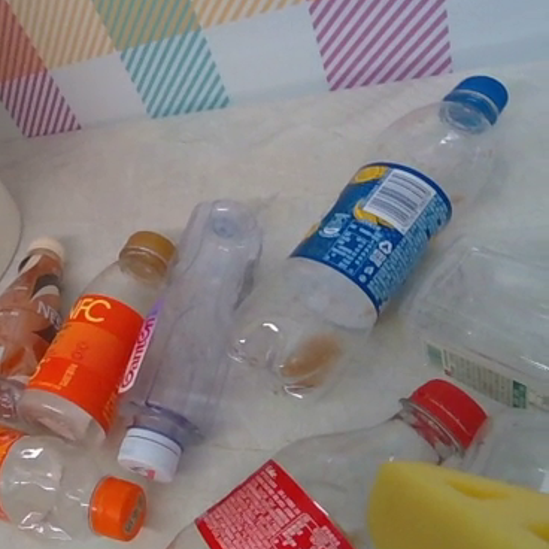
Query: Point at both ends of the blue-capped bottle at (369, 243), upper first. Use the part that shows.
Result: (493, 79) and (264, 380)
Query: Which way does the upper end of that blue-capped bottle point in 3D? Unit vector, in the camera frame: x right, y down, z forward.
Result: [0.56, -0.74, 0.37]
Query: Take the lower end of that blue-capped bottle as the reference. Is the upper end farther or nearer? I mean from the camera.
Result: Farther
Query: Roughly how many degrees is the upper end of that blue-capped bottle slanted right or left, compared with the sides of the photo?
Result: Right by 37 degrees
